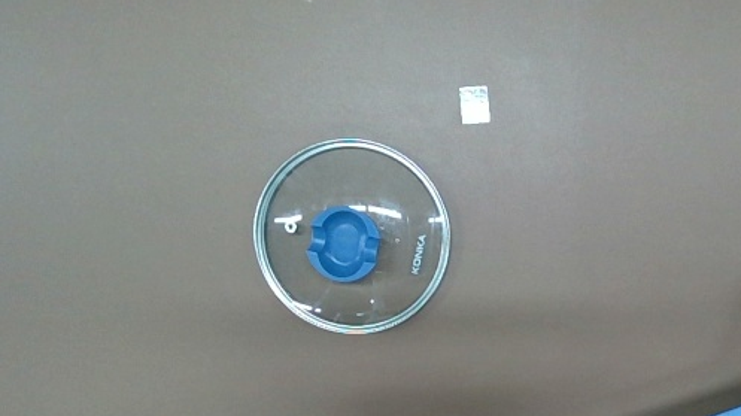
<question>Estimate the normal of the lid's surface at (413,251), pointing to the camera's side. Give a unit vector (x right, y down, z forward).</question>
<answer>x=-0.12, y=0.01, z=-0.99</answer>
